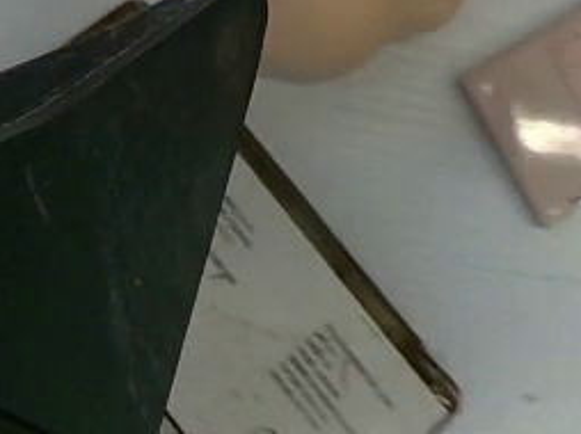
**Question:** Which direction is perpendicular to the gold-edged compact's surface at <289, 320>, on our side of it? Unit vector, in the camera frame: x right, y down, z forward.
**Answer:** (0.00, 0.04, -1.00)

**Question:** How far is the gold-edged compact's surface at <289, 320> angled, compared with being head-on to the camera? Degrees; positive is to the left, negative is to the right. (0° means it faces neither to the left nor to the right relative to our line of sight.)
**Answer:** 0

